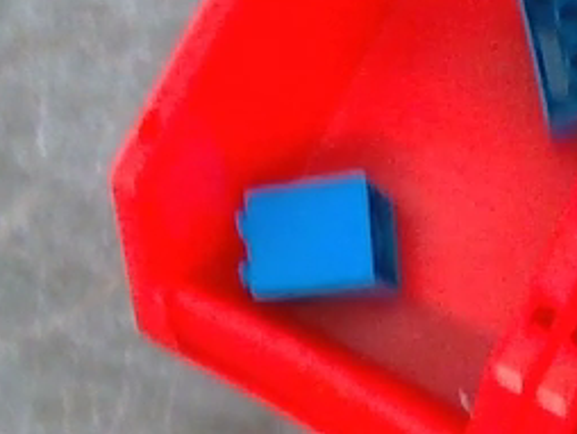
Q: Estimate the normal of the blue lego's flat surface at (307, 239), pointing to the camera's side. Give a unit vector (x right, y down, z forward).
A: (-0.36, -0.22, -0.91)
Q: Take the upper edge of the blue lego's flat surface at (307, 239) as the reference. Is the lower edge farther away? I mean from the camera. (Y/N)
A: N
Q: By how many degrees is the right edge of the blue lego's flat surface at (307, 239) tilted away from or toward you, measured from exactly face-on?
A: toward me by 20 deg
